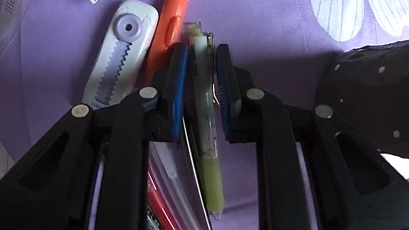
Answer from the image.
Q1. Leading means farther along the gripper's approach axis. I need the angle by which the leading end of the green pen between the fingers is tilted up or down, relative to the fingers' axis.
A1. 56 degrees up

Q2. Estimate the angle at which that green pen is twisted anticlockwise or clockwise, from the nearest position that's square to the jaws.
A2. 5 degrees anticlockwise

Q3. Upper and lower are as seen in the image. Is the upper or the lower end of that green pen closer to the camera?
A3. the upper end

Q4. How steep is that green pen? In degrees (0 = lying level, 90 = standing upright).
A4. 1 degree

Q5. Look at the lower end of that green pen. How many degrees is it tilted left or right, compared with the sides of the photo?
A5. 4 degrees right

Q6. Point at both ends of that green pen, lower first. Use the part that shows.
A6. (214,215) and (199,23)

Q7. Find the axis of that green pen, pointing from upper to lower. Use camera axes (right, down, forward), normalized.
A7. x=0.07, y=0.97, z=0.22

